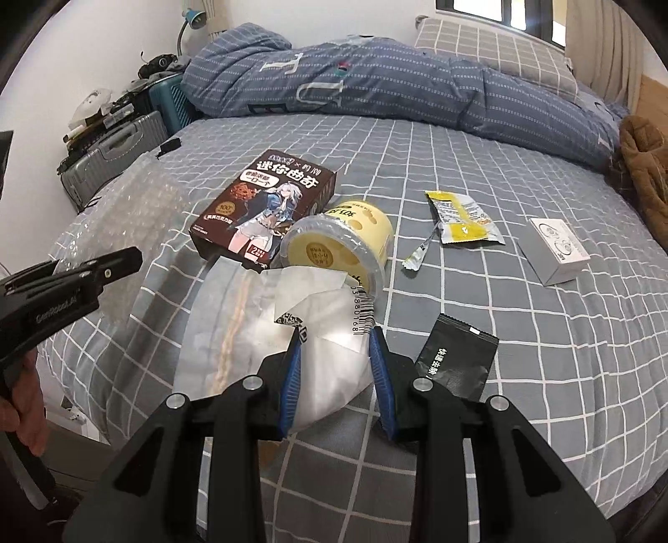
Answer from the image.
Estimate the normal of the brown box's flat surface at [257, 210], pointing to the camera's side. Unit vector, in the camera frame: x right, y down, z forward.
x=0.16, y=-0.51, z=-0.85
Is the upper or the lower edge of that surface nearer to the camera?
the lower edge
